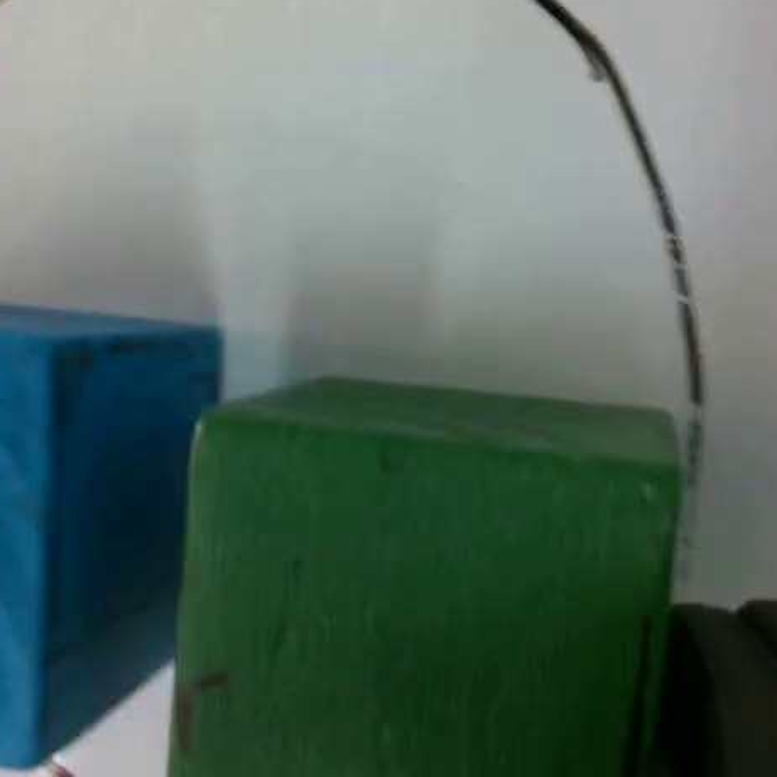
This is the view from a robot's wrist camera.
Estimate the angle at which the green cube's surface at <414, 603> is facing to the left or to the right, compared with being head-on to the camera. To the left by 9°.
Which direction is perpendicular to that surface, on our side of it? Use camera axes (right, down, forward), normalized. x=-0.18, y=0.00, z=-0.98
